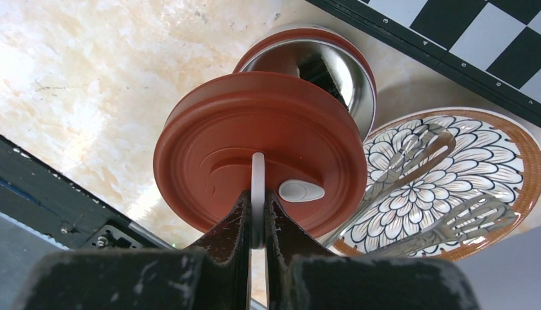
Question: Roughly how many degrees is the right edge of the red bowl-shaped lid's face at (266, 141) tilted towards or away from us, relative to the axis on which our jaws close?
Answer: Towards us by 6 degrees.

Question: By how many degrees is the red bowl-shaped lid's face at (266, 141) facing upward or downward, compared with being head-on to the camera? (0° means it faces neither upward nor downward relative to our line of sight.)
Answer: Downward by 31 degrees.

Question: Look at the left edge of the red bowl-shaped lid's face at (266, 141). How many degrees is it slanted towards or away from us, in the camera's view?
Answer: Away from us by 6 degrees.

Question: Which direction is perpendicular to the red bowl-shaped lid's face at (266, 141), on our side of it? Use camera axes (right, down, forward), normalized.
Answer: x=-0.08, y=0.55, z=-0.83

